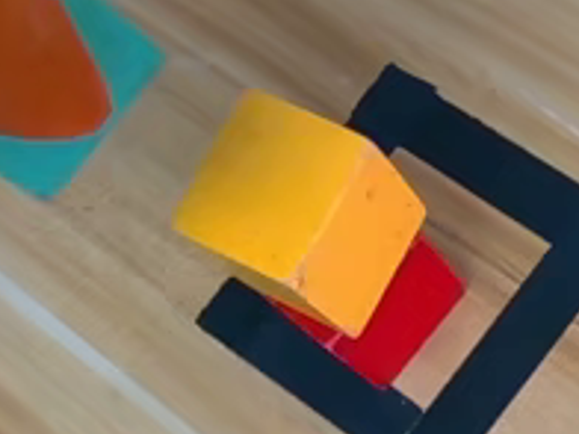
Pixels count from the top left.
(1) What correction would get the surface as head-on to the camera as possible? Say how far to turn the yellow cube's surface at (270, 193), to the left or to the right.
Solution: Turn it 29 degrees right.
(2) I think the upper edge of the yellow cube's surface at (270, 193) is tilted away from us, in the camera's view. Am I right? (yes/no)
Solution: Yes.
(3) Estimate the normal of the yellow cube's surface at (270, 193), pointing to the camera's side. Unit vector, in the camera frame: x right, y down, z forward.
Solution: x=-0.44, y=-0.39, z=-0.81
